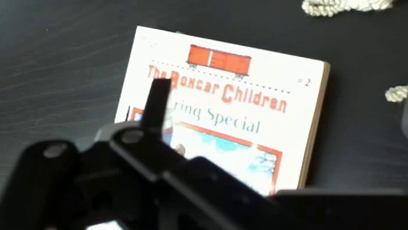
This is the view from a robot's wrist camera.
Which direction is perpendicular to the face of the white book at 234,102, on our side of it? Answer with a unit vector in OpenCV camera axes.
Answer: x=-0.44, y=0.03, z=-0.90
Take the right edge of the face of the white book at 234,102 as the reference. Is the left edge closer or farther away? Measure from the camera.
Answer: Farther away
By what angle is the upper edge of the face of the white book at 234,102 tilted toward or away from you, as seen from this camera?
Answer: 0°
